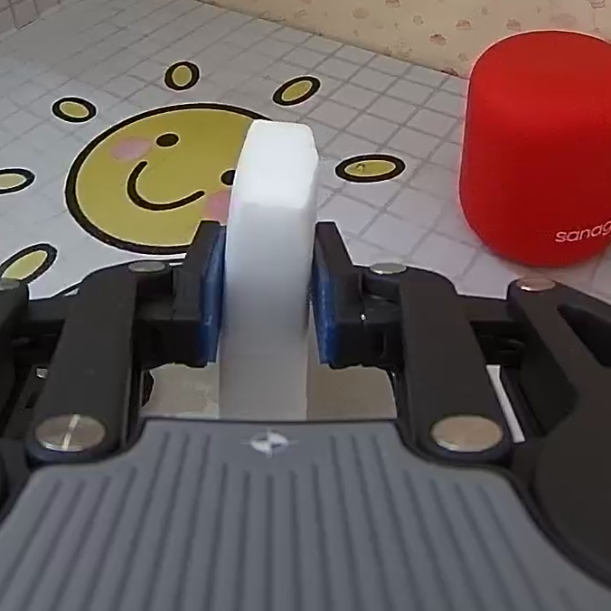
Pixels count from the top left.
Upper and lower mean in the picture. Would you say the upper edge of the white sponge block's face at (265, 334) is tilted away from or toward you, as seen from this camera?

Toward

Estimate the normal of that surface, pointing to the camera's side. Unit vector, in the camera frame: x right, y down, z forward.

x=0.05, y=0.33, z=-0.94

